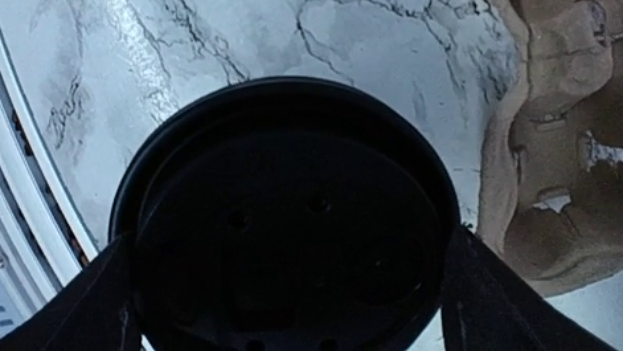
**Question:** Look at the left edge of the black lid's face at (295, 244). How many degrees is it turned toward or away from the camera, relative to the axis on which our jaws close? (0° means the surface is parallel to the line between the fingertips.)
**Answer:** 4 degrees toward.

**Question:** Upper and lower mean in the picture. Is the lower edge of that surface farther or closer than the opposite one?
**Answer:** Farther.

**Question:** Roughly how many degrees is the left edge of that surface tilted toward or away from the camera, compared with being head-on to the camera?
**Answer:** 5 degrees toward.

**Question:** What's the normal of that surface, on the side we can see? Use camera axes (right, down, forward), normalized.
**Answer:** [0.12, 0.28, -0.95]

